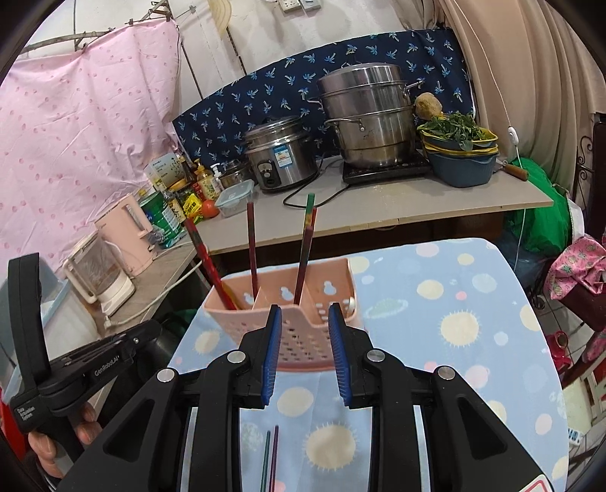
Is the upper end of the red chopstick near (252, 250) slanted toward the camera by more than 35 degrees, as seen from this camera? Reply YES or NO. NO
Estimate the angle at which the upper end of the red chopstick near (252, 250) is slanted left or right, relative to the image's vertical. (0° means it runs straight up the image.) 4 degrees left.
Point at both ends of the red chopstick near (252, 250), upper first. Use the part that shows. (249, 202) and (256, 298)
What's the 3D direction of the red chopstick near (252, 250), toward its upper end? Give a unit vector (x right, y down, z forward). x=-0.01, y=-0.97, z=-0.25
